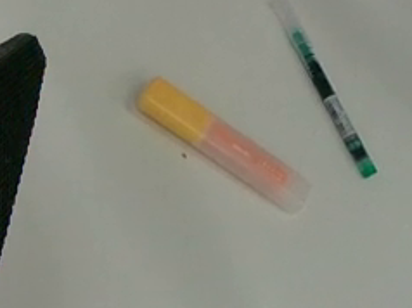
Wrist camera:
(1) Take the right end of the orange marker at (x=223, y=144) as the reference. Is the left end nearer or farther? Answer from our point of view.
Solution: Nearer
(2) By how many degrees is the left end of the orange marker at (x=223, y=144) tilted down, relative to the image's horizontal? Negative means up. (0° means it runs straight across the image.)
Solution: -35
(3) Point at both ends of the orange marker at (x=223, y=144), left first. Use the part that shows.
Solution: (x=144, y=89) and (x=305, y=200)
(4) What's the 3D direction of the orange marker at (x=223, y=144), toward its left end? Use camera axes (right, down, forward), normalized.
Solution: (-0.82, -0.55, -0.15)
